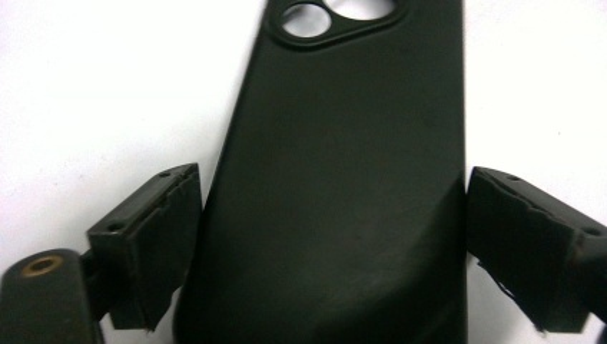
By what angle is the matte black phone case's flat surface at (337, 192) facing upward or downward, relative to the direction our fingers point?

36° upward

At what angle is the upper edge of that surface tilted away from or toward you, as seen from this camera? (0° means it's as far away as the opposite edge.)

15° away from me

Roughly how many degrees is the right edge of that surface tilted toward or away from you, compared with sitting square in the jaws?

2° toward me

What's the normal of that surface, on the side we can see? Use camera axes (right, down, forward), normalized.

(-0.03, -0.32, -0.95)

